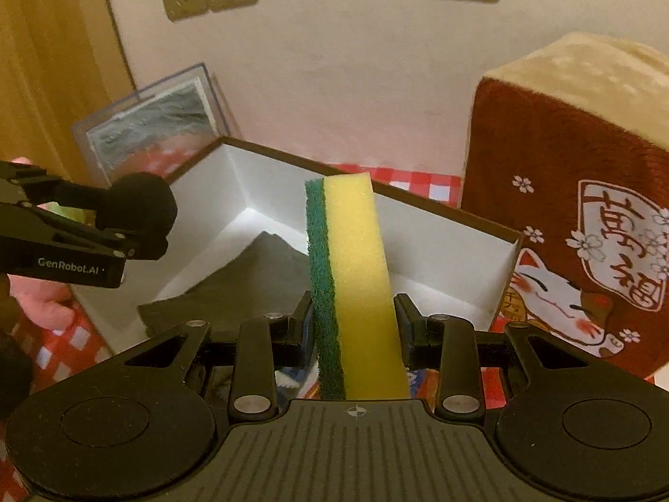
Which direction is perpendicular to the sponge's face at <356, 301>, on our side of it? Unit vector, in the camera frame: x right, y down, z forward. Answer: x=-0.13, y=-0.45, z=-0.89
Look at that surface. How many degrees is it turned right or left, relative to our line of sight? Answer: 4 degrees left
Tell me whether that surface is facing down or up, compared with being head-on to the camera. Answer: up
